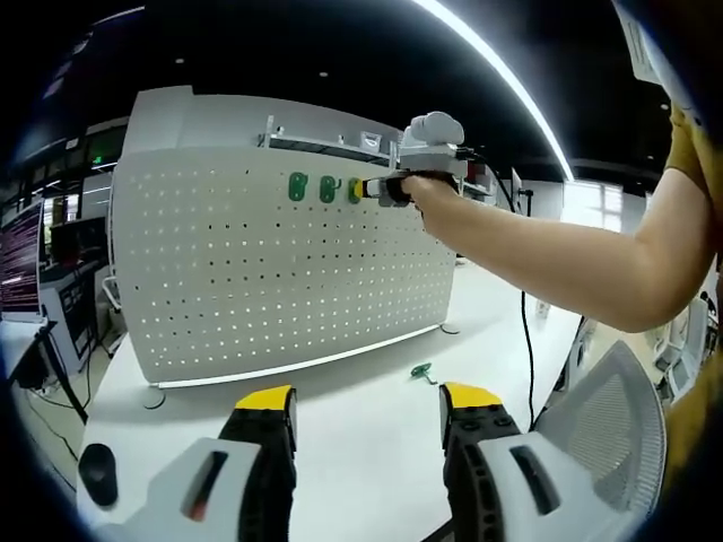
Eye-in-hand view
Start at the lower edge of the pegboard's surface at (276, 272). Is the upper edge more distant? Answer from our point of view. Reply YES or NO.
NO
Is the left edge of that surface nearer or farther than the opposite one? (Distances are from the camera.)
nearer
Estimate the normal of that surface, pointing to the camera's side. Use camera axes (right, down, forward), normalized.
x=0.54, y=0.22, z=-0.81
